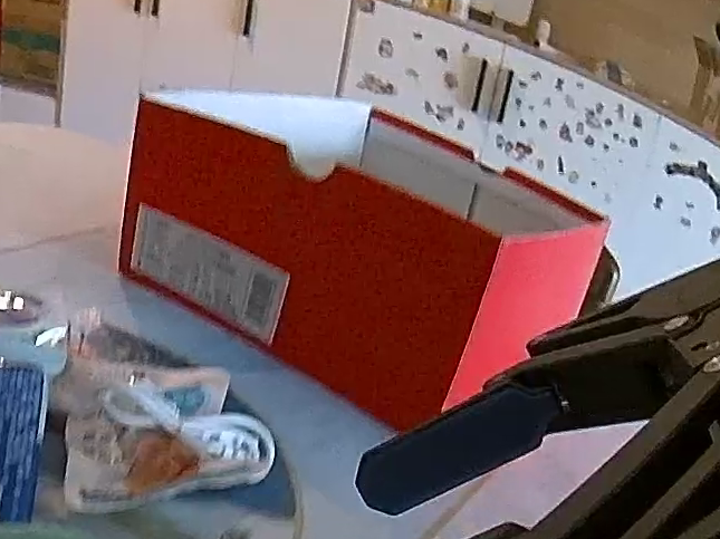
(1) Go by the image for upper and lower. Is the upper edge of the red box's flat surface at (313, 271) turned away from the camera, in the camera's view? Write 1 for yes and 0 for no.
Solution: 0
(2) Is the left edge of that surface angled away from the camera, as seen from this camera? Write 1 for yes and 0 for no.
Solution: 1
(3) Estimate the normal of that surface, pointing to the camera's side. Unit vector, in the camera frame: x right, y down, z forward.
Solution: [-0.39, 0.15, -0.91]
